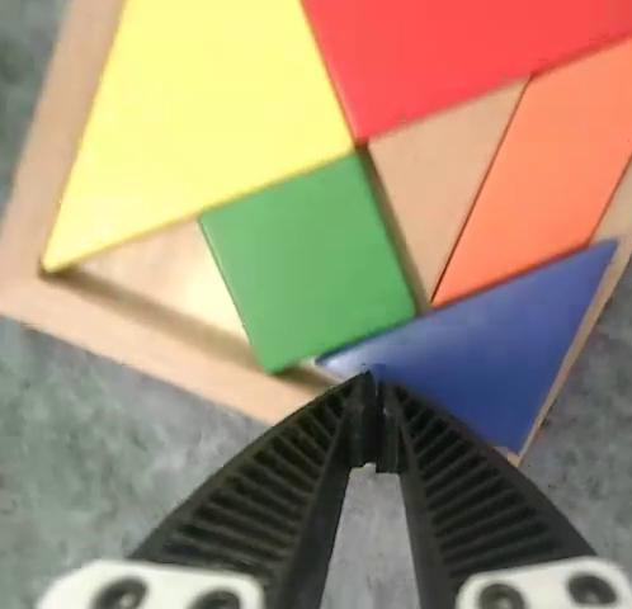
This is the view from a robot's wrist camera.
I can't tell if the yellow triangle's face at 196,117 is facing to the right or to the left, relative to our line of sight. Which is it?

left

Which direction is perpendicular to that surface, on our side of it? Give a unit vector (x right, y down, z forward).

(-0.15, 0.22, -0.97)

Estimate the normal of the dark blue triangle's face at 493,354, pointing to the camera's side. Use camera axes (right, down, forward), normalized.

(-0.15, 0.25, -0.96)

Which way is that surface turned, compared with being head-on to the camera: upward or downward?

down

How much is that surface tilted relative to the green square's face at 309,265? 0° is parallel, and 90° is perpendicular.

4 degrees

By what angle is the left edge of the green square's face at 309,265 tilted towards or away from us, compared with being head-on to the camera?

9 degrees away

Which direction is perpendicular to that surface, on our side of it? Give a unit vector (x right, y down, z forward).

(-0.14, 0.19, -0.97)

